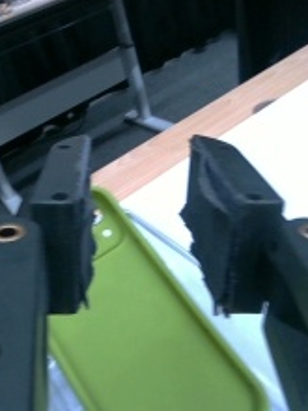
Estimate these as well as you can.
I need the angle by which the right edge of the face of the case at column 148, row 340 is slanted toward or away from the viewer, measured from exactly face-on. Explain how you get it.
Normal (right, down, forward): (0.11, -0.43, -0.90)
Result: 6 deg away

